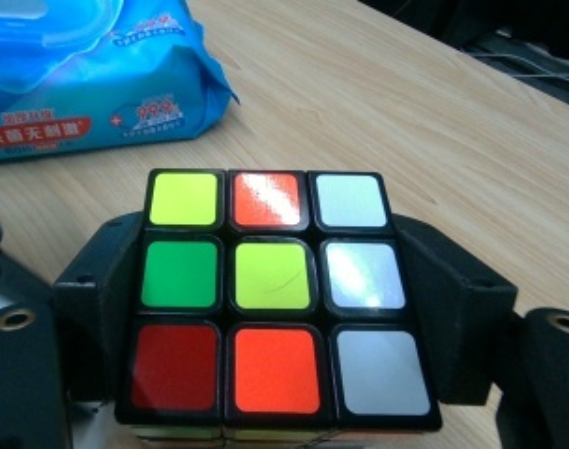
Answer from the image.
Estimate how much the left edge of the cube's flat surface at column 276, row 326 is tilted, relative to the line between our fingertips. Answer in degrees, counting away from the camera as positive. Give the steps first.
Normal (right, down, forward): (0.14, -0.54, -0.83)
Line between the fingertips: (0.99, 0.01, 0.16)
Result: 0
